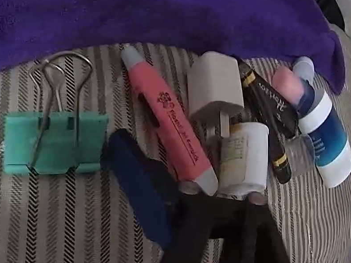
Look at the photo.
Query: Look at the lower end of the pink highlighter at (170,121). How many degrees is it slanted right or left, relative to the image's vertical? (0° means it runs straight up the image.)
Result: Right by 28 degrees
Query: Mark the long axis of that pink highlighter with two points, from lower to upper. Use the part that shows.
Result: (207,198) and (125,47)
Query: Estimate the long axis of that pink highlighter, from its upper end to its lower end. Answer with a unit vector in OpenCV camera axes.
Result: (0.51, 0.86, 0.02)
